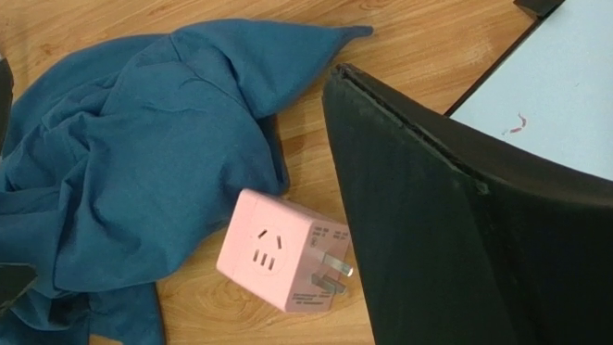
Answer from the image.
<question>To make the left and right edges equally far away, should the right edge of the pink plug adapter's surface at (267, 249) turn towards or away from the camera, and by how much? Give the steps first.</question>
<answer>Normal (right, down, forward): [-0.48, -0.14, -0.87]
Result: turn it away from the camera by 32°</answer>
